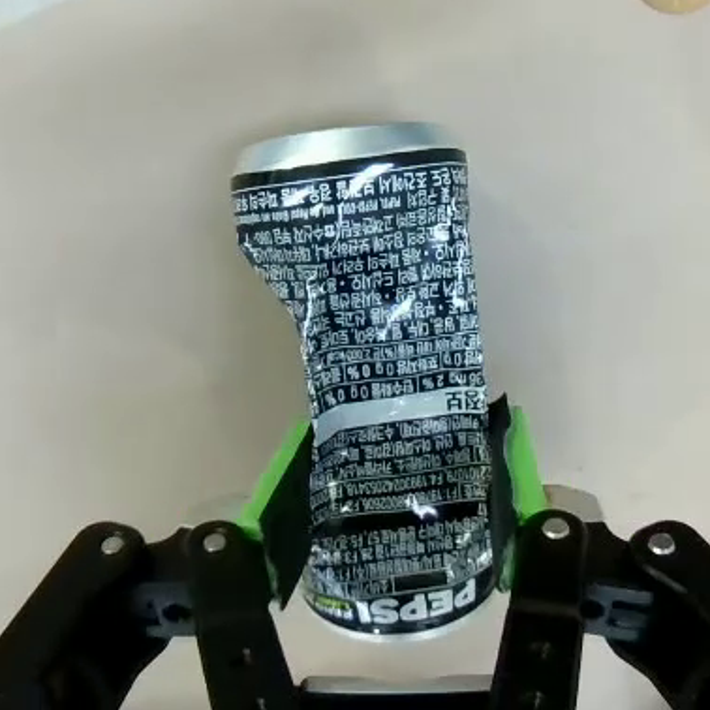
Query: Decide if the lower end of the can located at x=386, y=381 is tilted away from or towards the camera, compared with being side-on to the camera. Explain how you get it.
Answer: Ends: lower x=414, y=636; upper x=357, y=126
Axis, upper to lower (right, down, forward): [0.12, 0.97, 0.23]
Result: away from the camera
